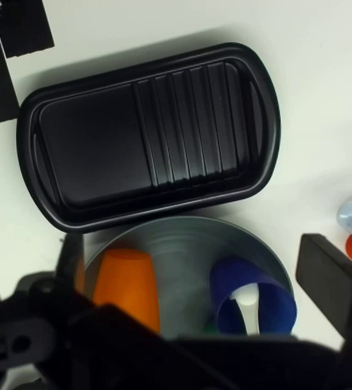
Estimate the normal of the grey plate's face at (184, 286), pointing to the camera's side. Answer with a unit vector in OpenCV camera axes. x=0.15, y=0.33, z=-0.93
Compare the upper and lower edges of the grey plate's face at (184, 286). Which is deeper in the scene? lower
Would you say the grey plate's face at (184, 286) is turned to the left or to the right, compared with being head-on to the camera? right
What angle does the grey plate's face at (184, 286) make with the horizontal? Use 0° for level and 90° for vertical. 2°
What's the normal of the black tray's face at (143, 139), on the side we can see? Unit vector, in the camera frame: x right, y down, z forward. x=0.14, y=0.35, z=-0.93
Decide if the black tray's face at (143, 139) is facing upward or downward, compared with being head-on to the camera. down
